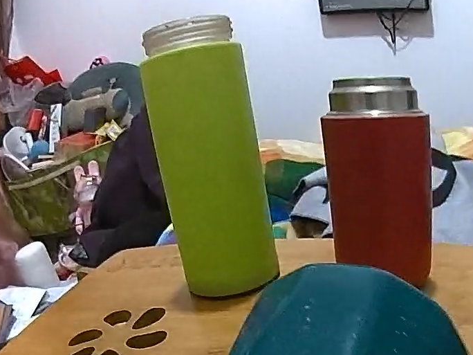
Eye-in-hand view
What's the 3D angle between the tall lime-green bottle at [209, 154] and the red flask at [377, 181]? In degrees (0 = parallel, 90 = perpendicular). 2 deg.
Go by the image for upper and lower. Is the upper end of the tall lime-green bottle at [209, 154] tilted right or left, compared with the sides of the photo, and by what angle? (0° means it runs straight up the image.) Left by 11 deg.
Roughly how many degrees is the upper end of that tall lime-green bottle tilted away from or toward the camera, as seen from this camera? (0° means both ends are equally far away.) Toward the camera by 7 deg.
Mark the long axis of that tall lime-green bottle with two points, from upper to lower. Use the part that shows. [185, 18] and [238, 293]
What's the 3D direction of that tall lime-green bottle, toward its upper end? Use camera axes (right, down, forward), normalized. x=-0.18, y=-0.97, z=-0.17
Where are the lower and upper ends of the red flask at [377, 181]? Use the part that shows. [385, 288] and [364, 77]
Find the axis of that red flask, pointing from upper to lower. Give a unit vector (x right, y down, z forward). x=0.21, y=0.97, z=0.15
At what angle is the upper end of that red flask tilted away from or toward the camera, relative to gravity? Away from the camera by 1 deg.
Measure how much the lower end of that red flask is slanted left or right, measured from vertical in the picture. Right by 6 deg.
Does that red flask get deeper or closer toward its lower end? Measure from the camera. Deeper.
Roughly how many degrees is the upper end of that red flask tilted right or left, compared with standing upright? Left by 2 deg.
